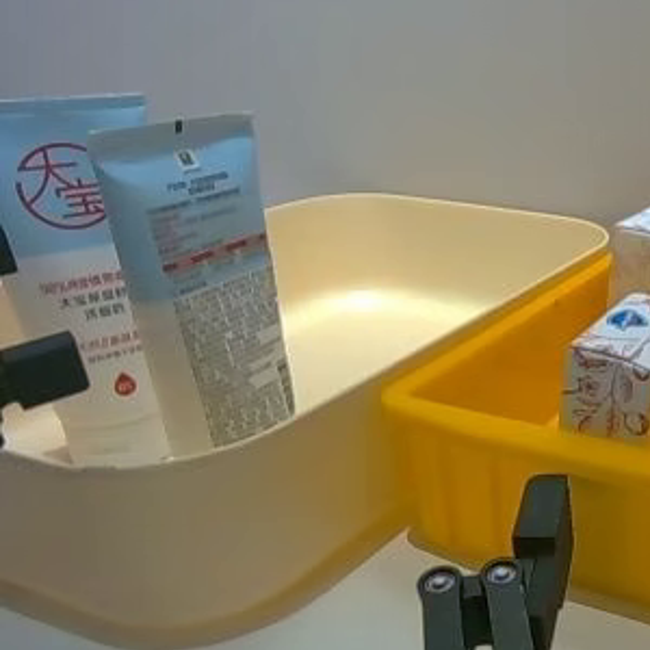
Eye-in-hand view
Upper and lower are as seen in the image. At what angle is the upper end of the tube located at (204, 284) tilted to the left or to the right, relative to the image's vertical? 12° to the left
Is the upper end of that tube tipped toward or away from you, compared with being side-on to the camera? toward me
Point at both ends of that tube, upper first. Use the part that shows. (169, 118) and (237, 443)
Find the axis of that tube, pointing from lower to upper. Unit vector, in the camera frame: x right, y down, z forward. x=-0.15, y=-0.97, z=-0.20
